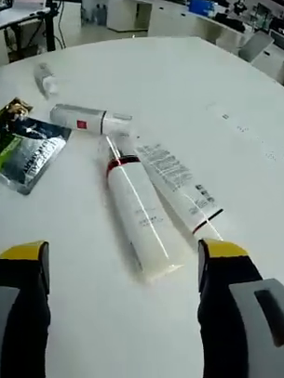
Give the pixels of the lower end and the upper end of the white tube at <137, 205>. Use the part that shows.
<166, 274> and <109, 135>
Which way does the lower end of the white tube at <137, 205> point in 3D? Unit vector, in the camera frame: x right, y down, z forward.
x=0.36, y=0.82, z=-0.44
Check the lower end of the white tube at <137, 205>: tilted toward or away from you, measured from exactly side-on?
Toward
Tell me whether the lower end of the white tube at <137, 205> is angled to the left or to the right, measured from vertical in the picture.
Right
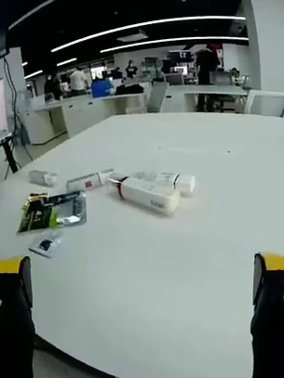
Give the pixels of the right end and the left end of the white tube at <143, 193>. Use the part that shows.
<177, 206> and <108, 179>
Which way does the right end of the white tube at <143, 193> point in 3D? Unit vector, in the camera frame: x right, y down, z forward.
x=0.77, y=0.30, z=-0.56
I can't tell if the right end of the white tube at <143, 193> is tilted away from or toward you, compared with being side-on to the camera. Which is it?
Toward
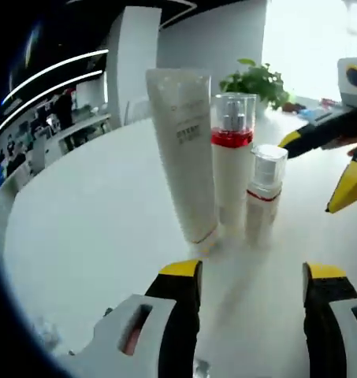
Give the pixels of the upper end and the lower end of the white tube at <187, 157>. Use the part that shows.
<180, 63> and <206, 250>
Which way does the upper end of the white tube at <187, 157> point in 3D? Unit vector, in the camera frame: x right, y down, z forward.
x=-0.20, y=-0.83, z=-0.51
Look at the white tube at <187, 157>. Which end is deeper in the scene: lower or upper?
Lower
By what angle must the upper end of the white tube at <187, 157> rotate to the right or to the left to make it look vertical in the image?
Turn it 8 degrees right
